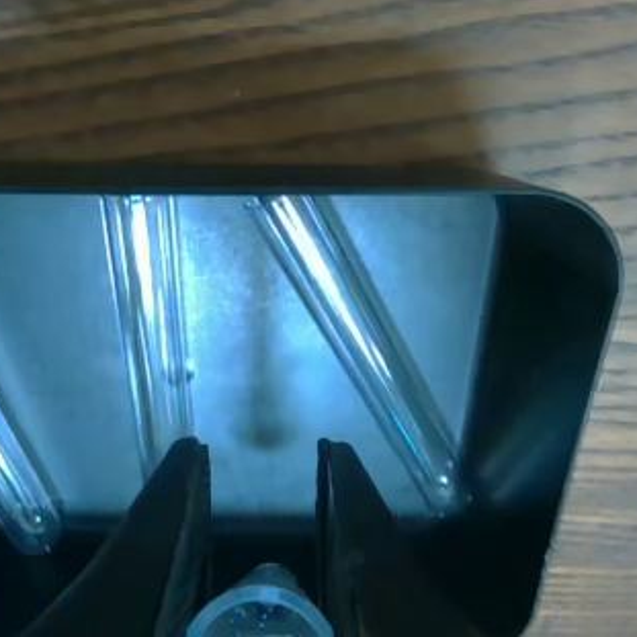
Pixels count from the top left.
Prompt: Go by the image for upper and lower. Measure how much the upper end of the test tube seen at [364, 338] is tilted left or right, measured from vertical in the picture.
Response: 29° left.

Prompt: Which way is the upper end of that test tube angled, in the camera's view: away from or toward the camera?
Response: Toward the camera.

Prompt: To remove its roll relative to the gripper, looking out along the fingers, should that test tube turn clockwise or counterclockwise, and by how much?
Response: Turn it 30° clockwise.

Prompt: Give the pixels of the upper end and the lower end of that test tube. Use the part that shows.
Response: [277, 184] and [458, 506]

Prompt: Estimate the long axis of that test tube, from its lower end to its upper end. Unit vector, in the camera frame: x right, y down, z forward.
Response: [-0.45, -0.78, -0.43]

